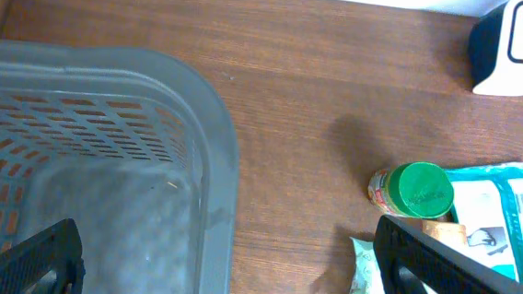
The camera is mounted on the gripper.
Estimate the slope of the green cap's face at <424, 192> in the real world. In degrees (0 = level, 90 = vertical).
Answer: 3°
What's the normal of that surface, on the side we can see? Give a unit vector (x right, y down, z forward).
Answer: (0.07, -0.17, -0.98)
